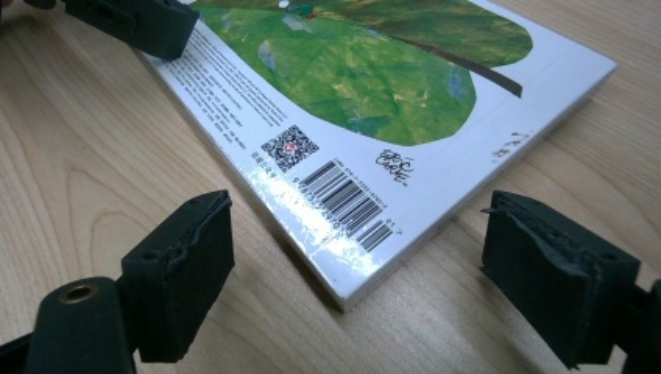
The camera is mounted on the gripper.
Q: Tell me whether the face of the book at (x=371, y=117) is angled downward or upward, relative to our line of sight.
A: Up.
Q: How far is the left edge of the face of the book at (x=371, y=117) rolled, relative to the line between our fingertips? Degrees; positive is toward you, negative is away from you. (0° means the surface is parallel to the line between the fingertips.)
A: -5
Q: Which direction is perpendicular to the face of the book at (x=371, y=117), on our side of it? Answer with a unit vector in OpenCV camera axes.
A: (-0.08, -0.49, -0.87)
